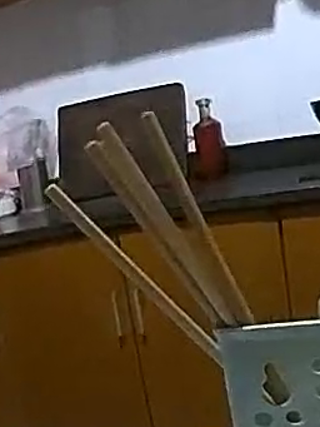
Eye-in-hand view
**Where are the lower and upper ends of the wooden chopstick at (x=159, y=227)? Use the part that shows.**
(x=227, y=324) and (x=94, y=128)

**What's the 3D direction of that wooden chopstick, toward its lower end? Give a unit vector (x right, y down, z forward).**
x=0.56, y=0.81, z=0.17

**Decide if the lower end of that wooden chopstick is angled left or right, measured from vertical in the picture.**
right

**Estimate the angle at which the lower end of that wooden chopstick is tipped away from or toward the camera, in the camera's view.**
11° away

